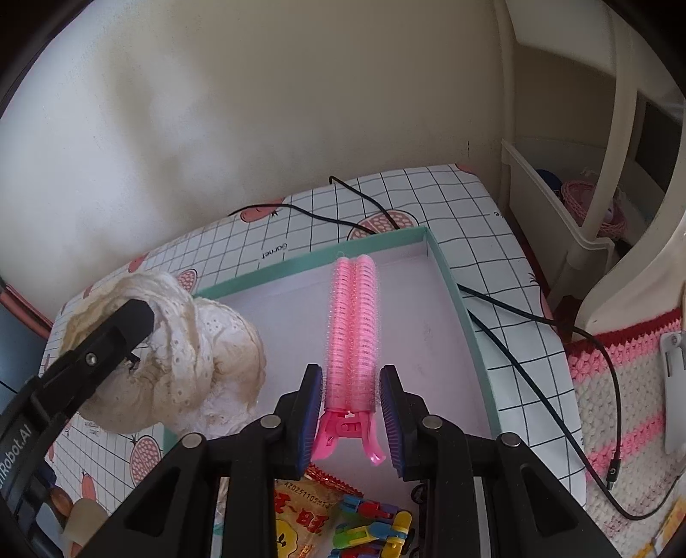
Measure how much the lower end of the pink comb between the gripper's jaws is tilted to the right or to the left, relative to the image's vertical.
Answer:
to the left by 3°
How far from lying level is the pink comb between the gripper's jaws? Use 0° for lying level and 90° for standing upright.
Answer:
6°
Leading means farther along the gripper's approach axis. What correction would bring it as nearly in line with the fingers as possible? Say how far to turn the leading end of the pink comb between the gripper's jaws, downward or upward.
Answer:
turn it downward by 50°
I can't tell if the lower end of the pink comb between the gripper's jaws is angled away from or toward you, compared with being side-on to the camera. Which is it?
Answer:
toward me
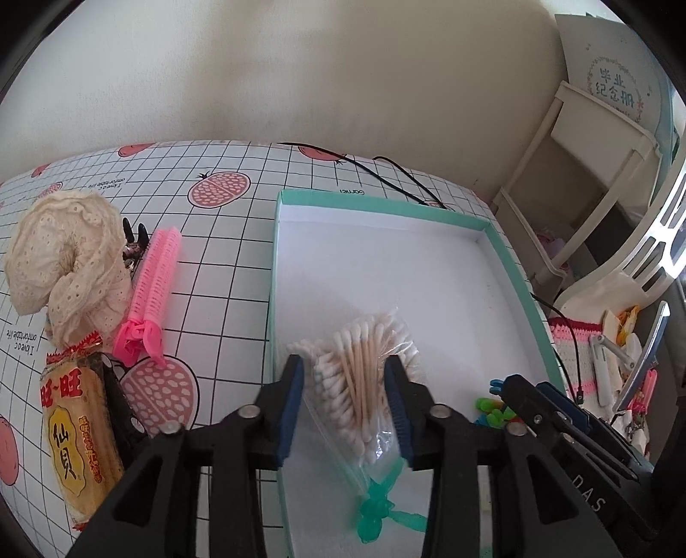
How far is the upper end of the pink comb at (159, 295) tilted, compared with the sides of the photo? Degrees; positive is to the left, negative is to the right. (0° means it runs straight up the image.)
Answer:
-12
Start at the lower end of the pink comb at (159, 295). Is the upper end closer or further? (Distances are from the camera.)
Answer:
further
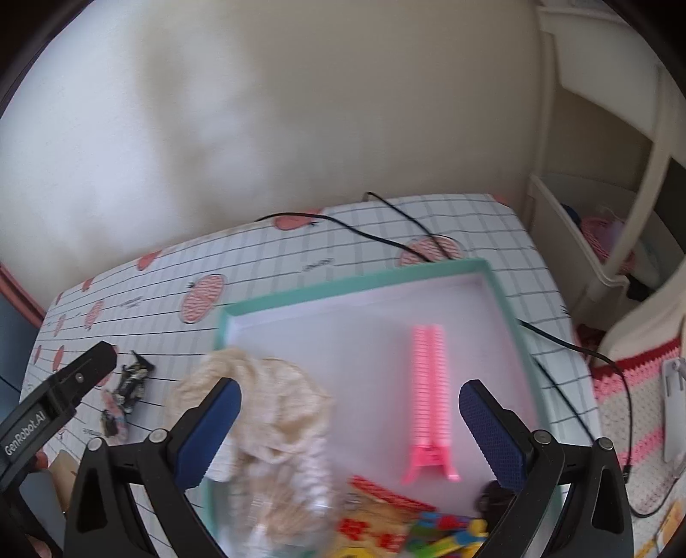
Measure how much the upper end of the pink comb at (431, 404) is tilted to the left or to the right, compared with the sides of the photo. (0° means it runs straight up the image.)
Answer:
to the left by 2°
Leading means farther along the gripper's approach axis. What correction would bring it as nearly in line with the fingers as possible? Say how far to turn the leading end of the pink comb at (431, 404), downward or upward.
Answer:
turn it downward by 43°
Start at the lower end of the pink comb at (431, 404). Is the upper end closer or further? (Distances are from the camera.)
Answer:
further
